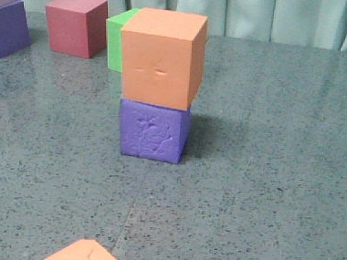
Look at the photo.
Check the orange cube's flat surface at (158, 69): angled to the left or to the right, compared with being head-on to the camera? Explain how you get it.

Normal (right, down, forward): [-0.24, 0.50, -0.83]
Result: Left

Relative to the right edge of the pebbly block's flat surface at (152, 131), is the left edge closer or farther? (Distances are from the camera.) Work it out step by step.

Normal (right, down, forward): [-0.24, 0.49, -0.84]
Result: Farther

